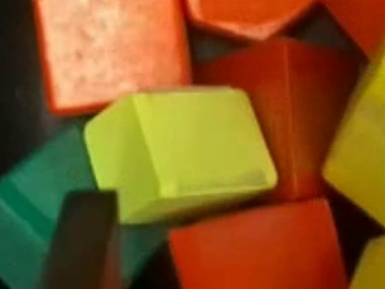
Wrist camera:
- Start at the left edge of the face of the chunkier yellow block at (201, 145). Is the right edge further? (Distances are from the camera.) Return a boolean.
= true
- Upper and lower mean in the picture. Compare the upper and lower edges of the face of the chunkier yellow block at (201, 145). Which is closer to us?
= the lower edge
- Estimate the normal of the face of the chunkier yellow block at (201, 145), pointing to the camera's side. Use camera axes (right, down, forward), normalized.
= (0.49, -0.42, -0.76)
